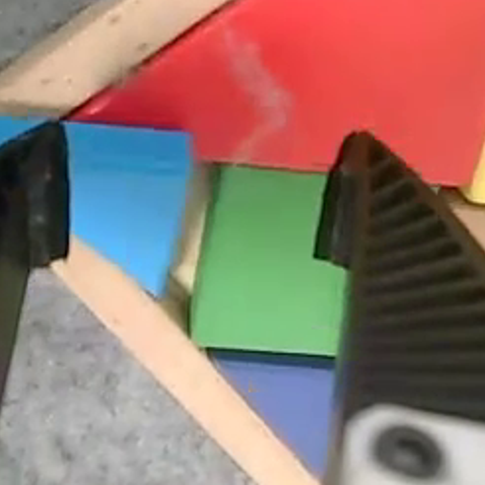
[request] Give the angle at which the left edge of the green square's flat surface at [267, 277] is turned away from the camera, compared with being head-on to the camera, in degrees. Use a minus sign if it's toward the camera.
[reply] -8
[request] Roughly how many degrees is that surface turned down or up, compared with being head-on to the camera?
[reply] 34° down
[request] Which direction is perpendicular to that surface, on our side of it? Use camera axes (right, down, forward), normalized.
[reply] [0.09, 0.52, -0.85]
